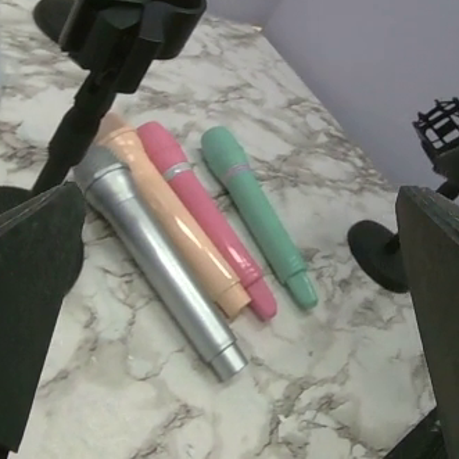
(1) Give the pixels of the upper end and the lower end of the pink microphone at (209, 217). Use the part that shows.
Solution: (144, 123) and (277, 313)
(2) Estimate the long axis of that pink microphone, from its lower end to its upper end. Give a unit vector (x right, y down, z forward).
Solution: [-0.57, -0.79, 0.21]
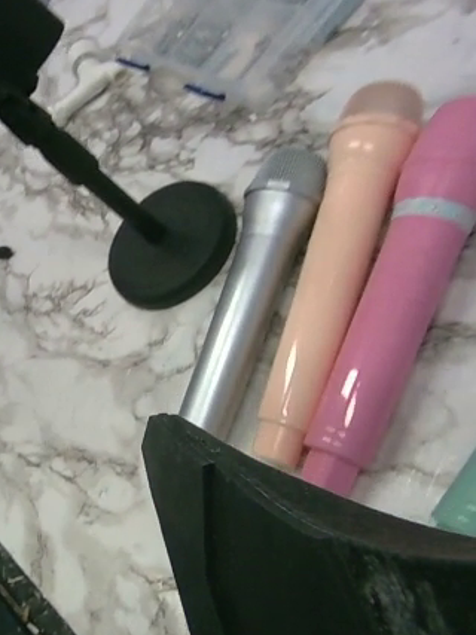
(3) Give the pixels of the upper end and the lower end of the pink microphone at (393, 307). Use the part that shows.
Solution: (467, 95) and (330, 490)
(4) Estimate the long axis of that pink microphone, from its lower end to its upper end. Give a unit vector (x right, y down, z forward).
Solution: [0.30, -0.93, 0.22]
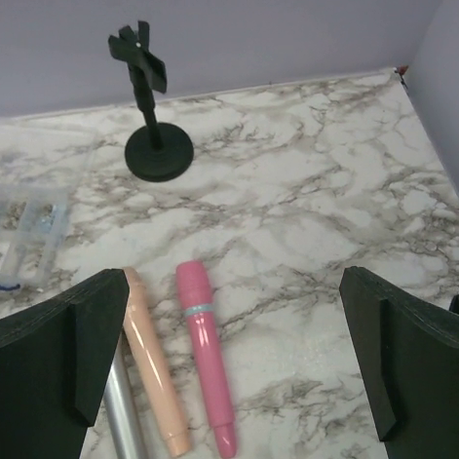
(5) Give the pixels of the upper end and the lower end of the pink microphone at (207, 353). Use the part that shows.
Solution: (189, 261) and (229, 458)
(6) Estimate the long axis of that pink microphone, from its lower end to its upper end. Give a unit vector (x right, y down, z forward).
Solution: [-0.22, -0.91, 0.34]
